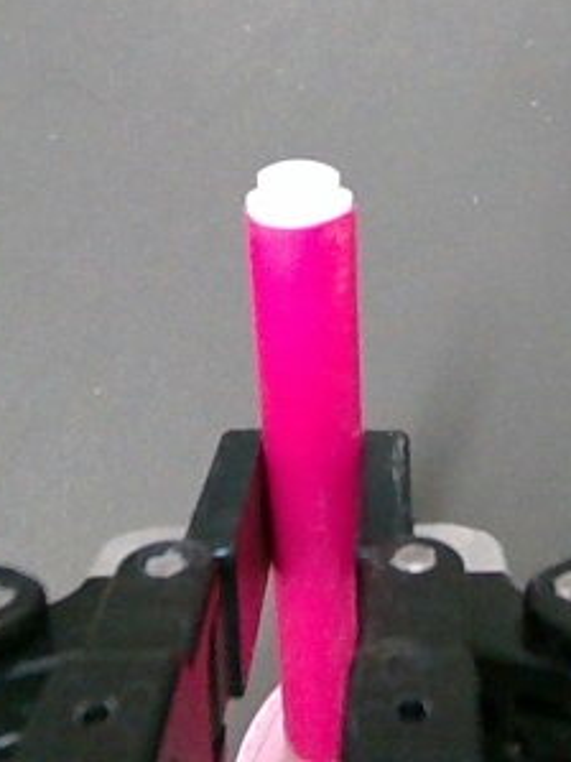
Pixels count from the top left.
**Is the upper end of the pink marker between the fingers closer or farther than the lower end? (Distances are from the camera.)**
closer

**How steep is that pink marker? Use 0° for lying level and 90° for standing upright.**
50 degrees

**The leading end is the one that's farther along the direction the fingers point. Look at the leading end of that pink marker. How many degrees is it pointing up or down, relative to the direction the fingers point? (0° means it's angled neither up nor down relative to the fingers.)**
down by 72 degrees

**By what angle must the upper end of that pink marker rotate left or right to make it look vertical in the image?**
turn it right by 2 degrees

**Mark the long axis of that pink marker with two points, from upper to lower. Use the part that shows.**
(297,161) and (323,761)

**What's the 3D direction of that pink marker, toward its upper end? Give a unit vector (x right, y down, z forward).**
[-0.05, -0.82, -0.57]

